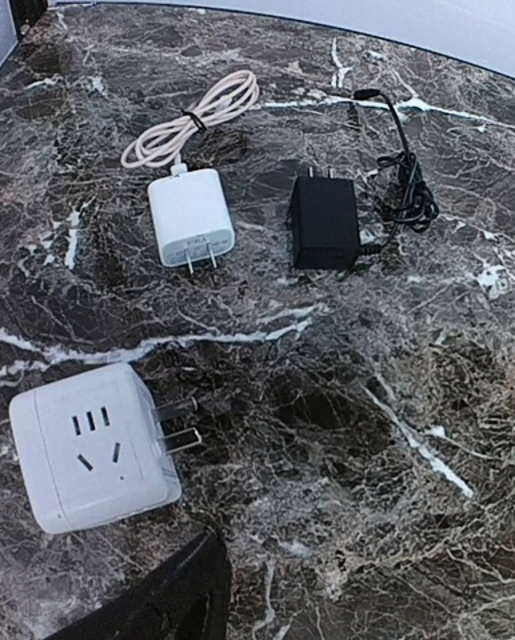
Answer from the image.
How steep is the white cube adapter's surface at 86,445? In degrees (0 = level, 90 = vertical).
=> 0°
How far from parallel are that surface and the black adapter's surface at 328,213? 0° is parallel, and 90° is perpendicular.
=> 1°
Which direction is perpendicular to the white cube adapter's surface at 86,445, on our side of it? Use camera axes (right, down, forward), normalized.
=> [0.05, -0.36, -0.93]
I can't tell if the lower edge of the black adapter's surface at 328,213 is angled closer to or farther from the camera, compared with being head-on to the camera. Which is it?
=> closer
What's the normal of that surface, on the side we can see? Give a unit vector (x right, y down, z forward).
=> [0.04, -0.35, -0.94]
